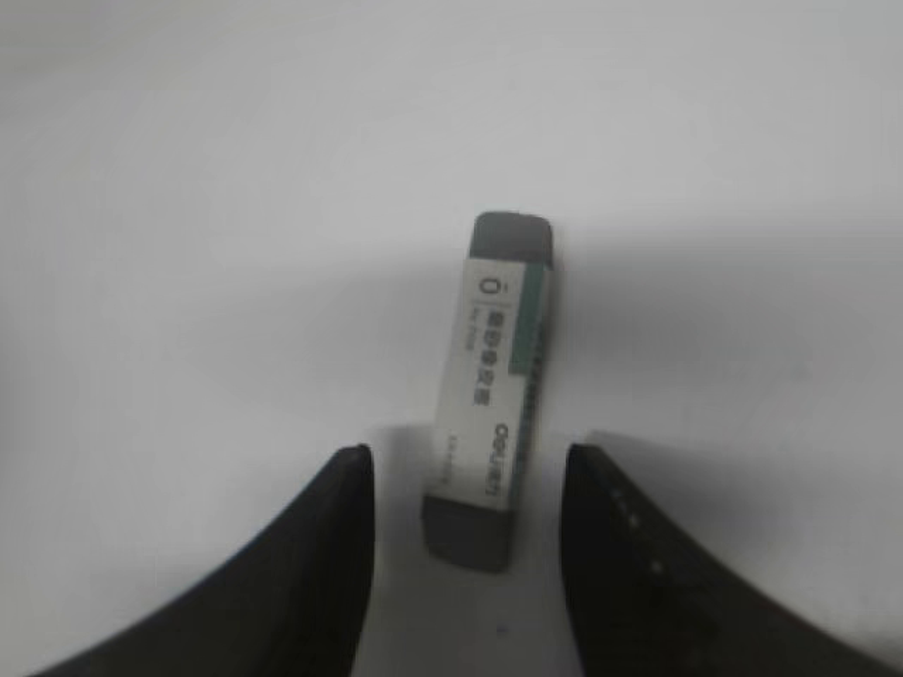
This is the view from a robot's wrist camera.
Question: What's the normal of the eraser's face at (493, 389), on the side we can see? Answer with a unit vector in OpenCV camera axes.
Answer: [-0.42, -0.20, -0.88]

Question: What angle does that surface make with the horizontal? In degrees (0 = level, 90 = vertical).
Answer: 9 deg

